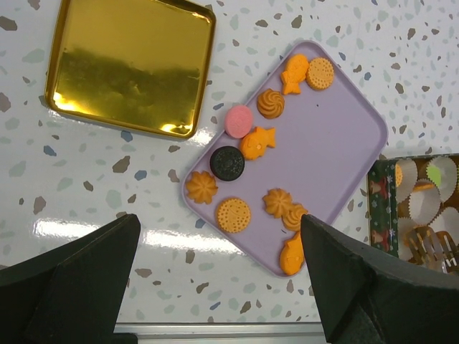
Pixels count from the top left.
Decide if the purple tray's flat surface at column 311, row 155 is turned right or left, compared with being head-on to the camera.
Right.
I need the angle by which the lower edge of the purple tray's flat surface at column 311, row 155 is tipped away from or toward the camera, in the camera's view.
3 degrees toward the camera.
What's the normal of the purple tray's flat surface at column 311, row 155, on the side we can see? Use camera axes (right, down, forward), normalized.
[0.30, 0.01, -0.95]
